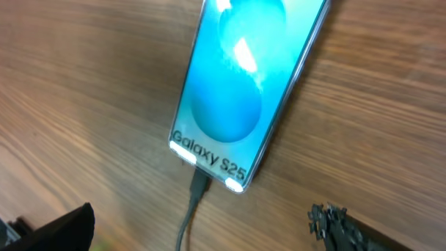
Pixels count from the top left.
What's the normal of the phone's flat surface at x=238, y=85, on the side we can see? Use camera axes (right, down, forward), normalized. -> x=-0.46, y=0.18, z=-0.87
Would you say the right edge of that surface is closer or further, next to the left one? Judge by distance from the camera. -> Closer.
